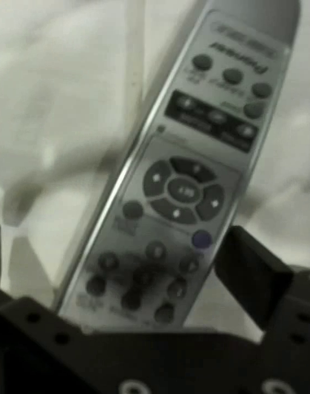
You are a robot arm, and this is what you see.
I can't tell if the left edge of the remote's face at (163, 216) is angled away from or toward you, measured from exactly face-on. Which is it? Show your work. Normal (right, down, forward): (0.26, -0.05, -0.96)
Result: Toward
